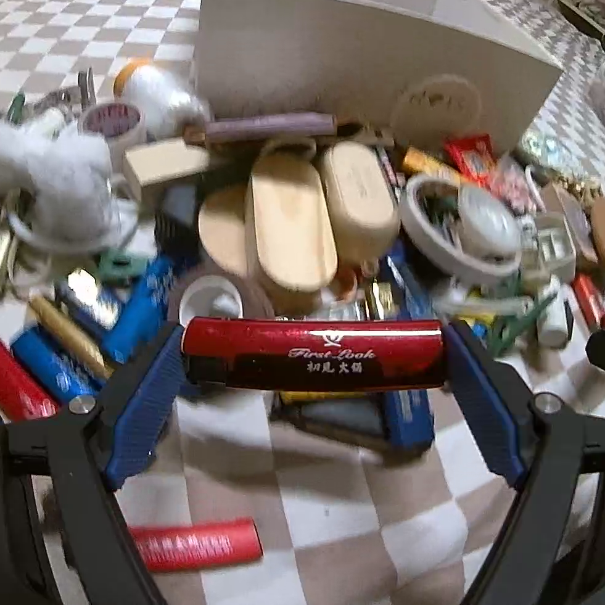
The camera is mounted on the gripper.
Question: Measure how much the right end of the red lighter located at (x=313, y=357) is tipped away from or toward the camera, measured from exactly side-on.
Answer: toward by 2°

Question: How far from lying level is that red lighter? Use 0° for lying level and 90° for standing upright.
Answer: 15°

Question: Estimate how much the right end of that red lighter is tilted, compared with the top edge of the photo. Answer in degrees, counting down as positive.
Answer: 0

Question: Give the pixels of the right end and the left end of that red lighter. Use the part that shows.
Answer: (x=445, y=353) and (x=181, y=350)

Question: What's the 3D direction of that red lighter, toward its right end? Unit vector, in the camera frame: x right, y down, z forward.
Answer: [1.00, 0.01, -0.07]

